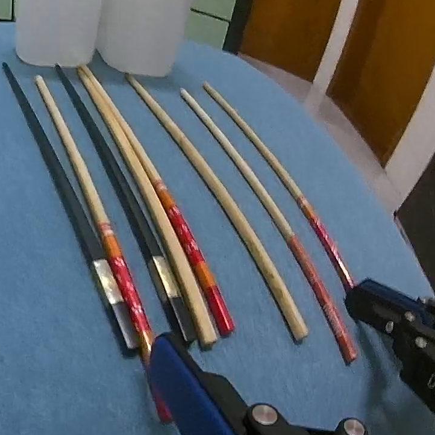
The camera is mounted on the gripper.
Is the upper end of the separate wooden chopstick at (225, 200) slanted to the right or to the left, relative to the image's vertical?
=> left
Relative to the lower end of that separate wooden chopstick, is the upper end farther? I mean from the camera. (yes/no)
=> yes
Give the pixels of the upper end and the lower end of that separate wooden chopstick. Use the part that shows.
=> (126, 75) and (303, 339)
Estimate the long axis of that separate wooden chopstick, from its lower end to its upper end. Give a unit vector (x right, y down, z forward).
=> x=-0.48, y=-0.73, z=0.49
